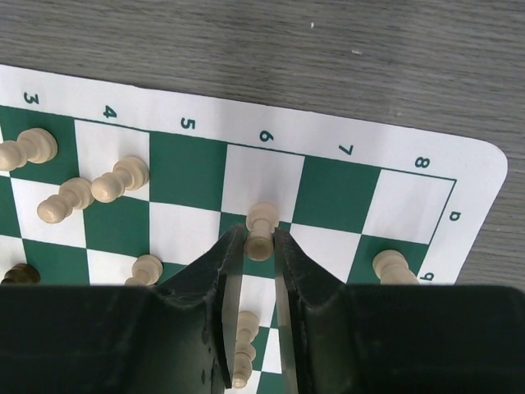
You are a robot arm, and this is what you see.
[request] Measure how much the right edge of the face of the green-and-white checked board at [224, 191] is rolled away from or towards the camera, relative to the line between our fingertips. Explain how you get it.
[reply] Normal (right, down, forward): x=-0.05, y=0.40, z=-0.92
Line between the fingertips: x=1.00, y=0.01, z=0.00
Result: towards by 3 degrees
